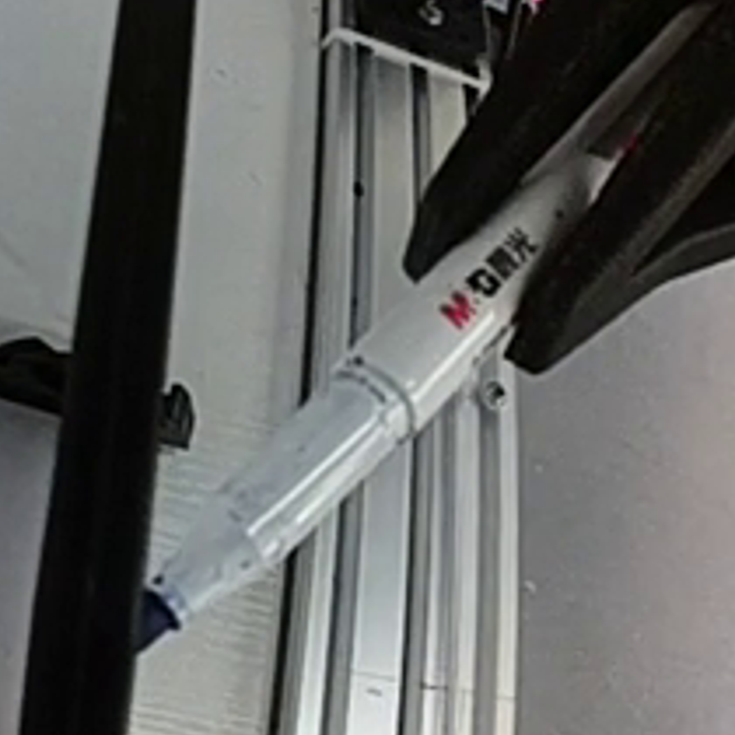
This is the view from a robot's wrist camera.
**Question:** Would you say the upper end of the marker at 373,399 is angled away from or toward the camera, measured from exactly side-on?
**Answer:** Away

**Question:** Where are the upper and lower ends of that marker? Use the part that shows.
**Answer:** 596,146 and 135,639

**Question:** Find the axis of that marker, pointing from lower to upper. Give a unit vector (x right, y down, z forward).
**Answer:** x=0.60, y=-0.63, z=0.50

